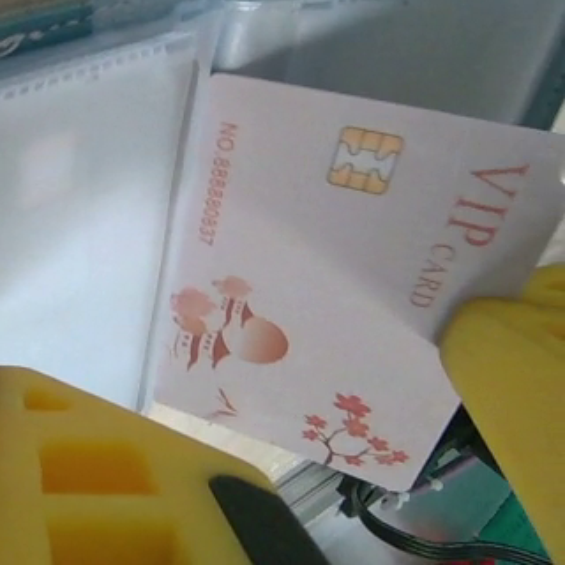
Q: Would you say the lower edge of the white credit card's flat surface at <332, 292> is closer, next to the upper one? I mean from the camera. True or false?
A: false
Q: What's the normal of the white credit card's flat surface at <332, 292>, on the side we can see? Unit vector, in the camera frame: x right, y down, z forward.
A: x=-0.14, y=0.59, z=-0.80
